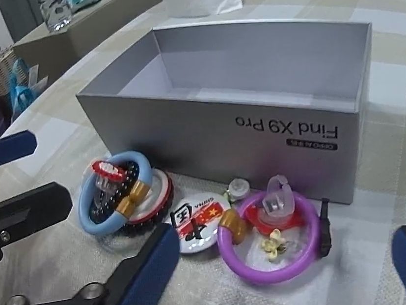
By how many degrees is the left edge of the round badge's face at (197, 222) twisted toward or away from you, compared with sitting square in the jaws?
11° away.
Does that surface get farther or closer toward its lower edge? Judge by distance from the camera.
Closer.
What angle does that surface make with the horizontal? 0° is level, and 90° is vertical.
8°.
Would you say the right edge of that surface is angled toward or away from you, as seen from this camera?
Toward.
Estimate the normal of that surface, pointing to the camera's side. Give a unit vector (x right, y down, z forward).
x=-0.36, y=-0.75, z=-0.55
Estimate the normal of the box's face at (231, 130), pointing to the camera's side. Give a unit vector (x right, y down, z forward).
x=-0.45, y=0.70, z=-0.55
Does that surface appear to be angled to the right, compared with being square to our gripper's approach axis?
No.
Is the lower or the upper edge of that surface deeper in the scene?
Lower.
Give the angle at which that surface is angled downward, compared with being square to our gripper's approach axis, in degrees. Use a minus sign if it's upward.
31
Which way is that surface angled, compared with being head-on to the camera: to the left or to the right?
Left.
